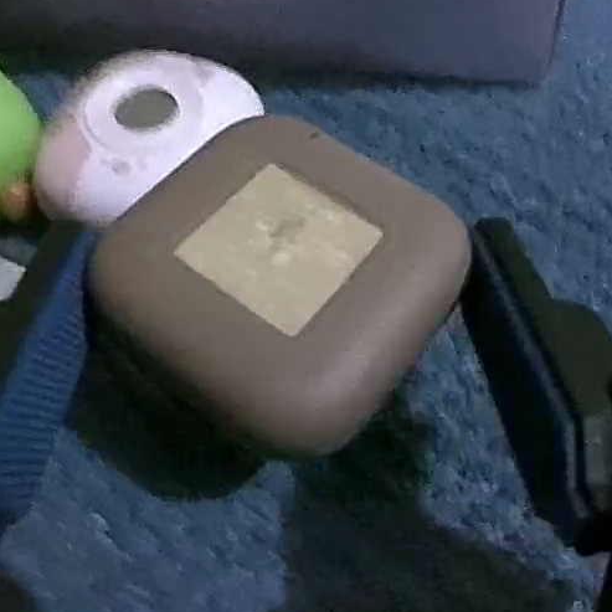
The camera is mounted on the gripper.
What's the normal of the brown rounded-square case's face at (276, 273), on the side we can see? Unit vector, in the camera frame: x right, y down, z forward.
(0.01, -0.47, -0.88)
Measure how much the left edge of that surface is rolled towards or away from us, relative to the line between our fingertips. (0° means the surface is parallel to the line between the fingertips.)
1 deg away from us
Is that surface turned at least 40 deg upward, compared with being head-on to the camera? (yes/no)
no
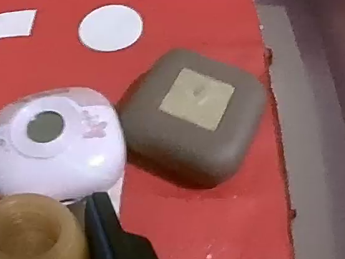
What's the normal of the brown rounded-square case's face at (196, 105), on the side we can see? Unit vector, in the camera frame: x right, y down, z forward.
(0.04, -0.53, -0.85)
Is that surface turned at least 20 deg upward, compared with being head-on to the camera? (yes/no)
yes
